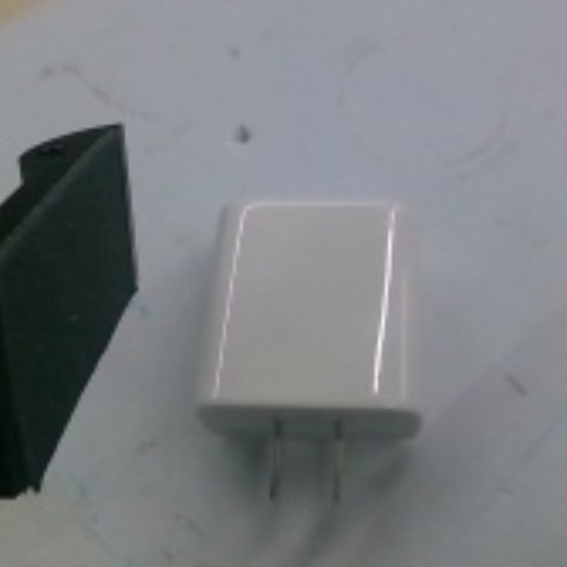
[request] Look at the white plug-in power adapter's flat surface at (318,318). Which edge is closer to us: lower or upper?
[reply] the lower edge
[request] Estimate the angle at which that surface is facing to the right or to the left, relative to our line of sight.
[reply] 6° to the left
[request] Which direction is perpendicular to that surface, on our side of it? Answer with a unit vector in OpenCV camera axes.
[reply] x=-0.13, y=-0.46, z=-0.88
